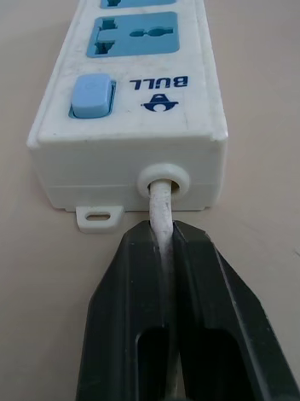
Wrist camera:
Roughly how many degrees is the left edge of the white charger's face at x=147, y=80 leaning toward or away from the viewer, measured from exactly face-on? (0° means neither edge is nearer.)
Away by 6 deg.

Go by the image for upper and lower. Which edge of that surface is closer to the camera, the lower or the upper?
Lower.

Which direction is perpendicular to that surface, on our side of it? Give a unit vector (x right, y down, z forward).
[-0.05, -0.62, -0.78]

